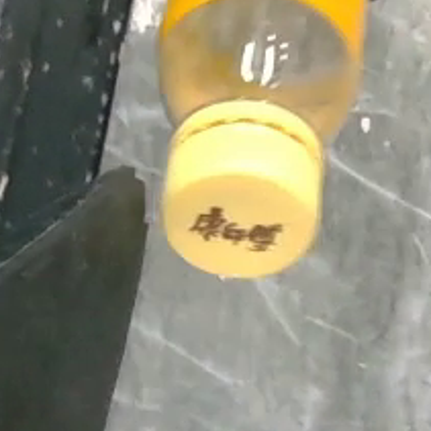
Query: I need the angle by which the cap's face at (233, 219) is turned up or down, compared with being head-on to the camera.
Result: 41° down
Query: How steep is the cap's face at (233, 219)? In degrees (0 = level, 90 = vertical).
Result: 36°
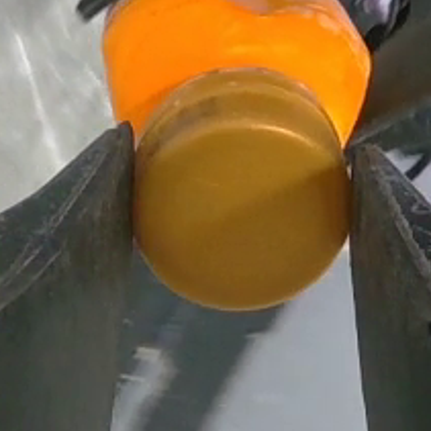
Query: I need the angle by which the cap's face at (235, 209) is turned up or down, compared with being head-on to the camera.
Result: 26° down
